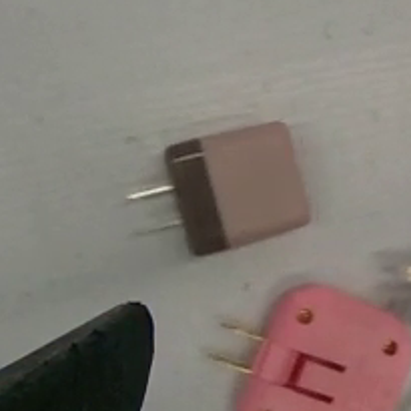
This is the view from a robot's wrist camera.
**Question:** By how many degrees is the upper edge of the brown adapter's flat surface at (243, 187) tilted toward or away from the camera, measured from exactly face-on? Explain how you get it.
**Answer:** Normal (right, down, forward): x=0.10, y=-0.01, z=-1.00
Result: 2 deg away

